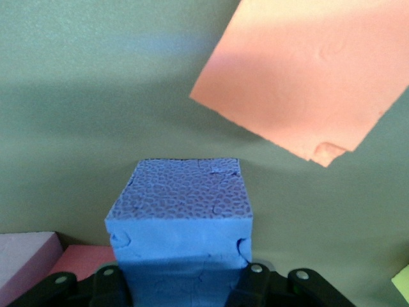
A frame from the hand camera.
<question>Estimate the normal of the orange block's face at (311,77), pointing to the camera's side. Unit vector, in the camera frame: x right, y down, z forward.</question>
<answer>x=-0.07, y=0.38, z=-0.92</answer>
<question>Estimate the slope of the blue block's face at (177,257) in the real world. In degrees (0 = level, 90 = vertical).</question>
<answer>1 deg.</answer>
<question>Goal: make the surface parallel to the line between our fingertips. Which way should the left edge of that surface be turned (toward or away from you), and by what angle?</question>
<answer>Turn it toward me by 3 deg.</answer>
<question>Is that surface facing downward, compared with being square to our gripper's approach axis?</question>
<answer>Yes.</answer>
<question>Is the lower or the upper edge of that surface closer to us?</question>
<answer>The upper edge.</answer>
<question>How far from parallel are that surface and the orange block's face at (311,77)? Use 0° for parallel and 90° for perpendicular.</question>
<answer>2 deg.</answer>
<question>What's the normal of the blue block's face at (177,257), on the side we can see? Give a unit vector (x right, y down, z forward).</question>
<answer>x=-0.05, y=0.40, z=-0.91</answer>
